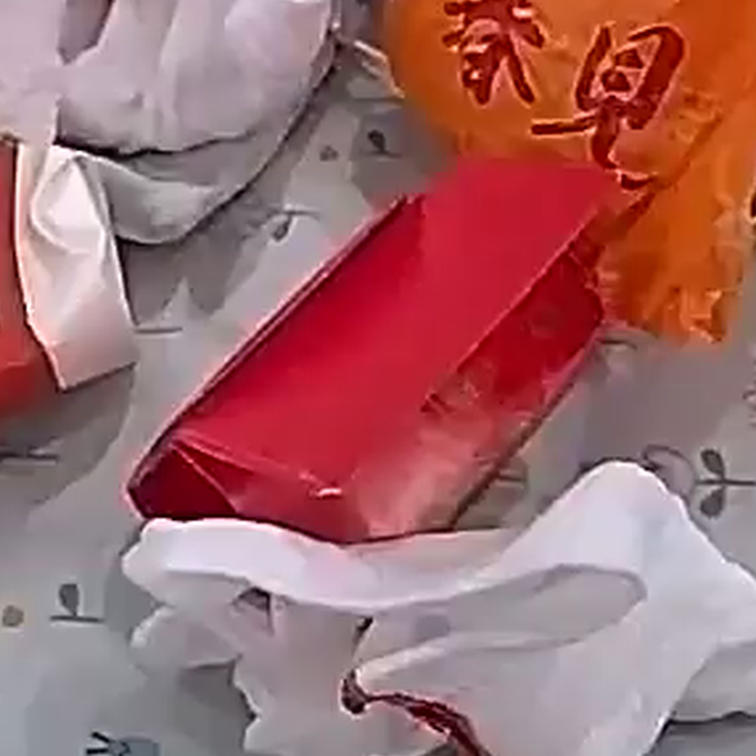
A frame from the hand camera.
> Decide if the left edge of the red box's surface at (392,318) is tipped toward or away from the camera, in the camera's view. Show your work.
Normal (right, down, forward): [-0.30, -0.67, -0.68]
Result: away
